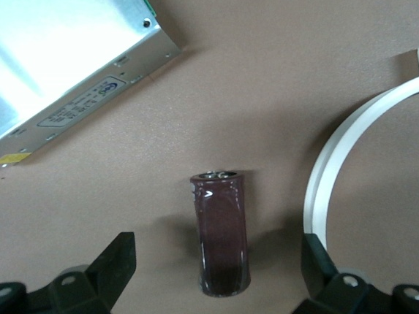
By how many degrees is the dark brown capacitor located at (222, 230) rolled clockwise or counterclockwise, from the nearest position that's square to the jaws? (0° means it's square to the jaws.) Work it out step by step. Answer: Ends: upper (217, 171); lower (228, 296)
Axis, lower to upper (right, down, forward): [-0.08, -1.00, -0.04]
Fingers: [0.10, -0.14, 0.99]
Result: Counterclockwise by 4°
